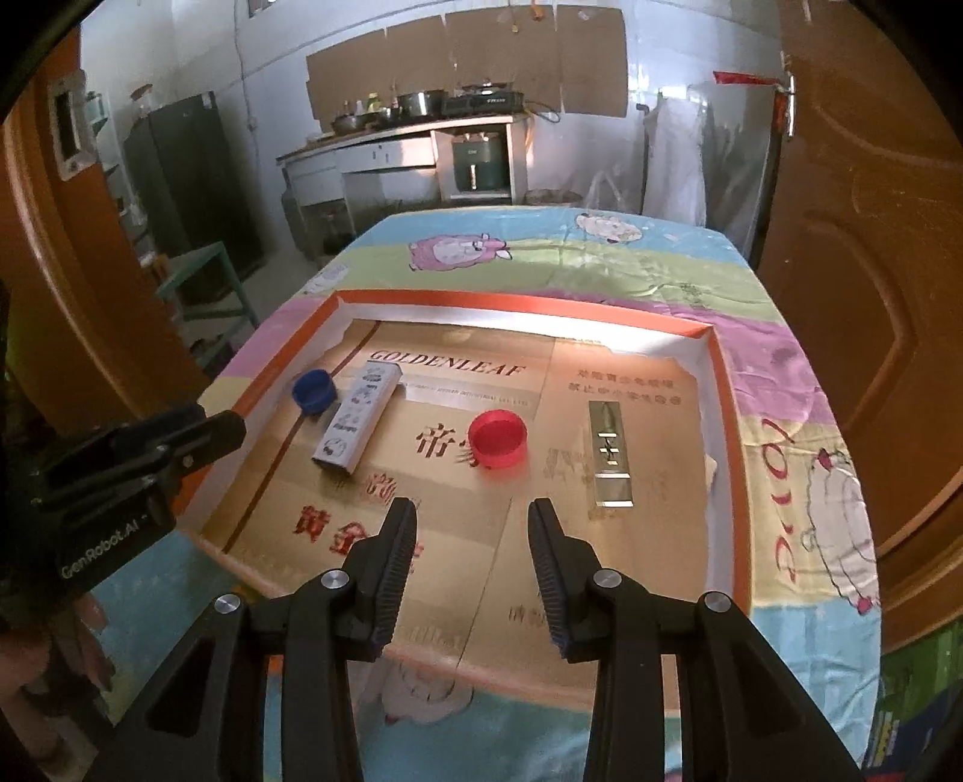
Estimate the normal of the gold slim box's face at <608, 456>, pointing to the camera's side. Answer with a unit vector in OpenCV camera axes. x=-0.09, y=-0.64, z=-0.76
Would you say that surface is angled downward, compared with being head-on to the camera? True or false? False.
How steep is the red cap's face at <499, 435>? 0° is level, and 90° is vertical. 15°.
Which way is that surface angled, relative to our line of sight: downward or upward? Upward.
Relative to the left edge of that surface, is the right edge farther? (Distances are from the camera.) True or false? False.
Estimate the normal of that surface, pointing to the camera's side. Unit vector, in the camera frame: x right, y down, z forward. x=-0.18, y=-0.51, z=-0.84
